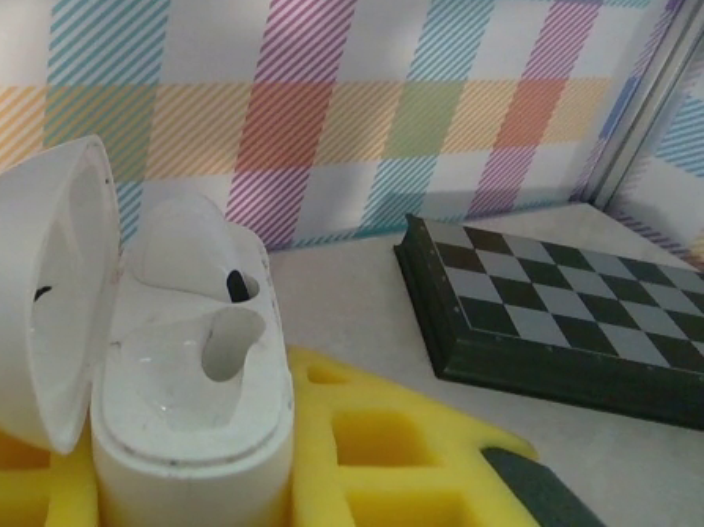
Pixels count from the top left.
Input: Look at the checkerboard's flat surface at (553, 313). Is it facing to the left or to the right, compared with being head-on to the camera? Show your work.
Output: Normal (right, down, forward): [0.29, -0.79, -0.54]
Result: to the right
